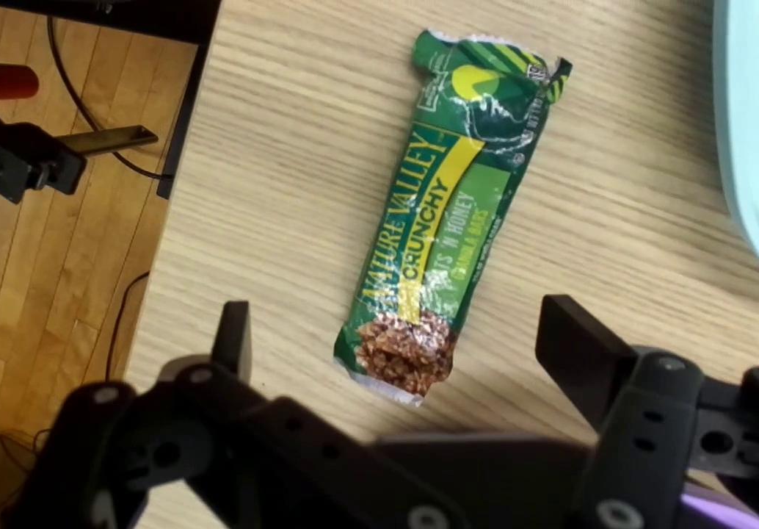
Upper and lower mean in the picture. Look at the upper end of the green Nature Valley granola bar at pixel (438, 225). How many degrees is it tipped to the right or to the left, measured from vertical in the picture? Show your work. Ends: upper (500, 40); lower (381, 393)
Result: 19° right
